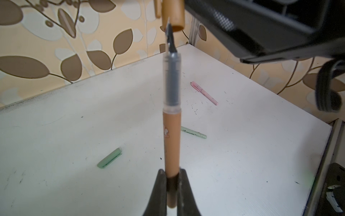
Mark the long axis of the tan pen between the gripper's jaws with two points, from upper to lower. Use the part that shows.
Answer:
x=170, y=20 and x=173, y=207
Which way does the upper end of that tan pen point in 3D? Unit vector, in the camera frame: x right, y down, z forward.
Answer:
x=-0.02, y=-0.95, z=-0.30
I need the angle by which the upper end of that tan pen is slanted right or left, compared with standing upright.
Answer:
left by 8 degrees
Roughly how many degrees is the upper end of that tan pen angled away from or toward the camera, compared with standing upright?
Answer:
away by 32 degrees
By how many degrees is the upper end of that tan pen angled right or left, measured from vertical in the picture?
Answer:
left by 1 degree
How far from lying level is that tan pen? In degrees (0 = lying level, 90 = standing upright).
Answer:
58 degrees
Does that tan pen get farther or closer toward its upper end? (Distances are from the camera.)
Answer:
closer
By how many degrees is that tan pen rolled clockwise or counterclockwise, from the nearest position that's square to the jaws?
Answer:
counterclockwise by 1 degree
